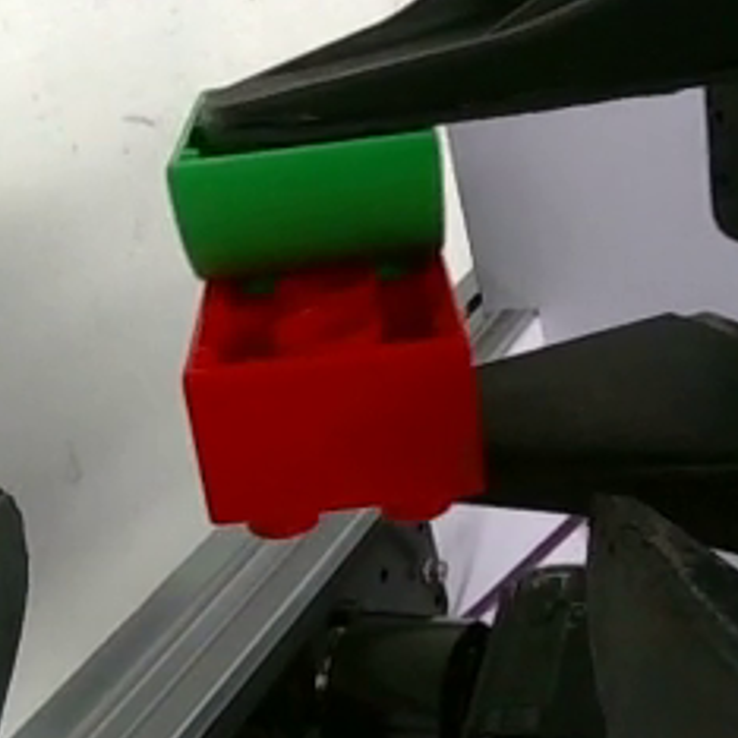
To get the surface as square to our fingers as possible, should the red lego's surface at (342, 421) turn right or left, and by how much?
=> Turn it 4° left.
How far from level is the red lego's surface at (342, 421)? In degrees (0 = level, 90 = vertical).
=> 62°.
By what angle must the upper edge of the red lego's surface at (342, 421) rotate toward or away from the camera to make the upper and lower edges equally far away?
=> Turn it 29° away from the camera.
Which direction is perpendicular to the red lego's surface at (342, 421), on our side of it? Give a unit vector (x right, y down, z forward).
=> [0.07, 0.44, -0.89]
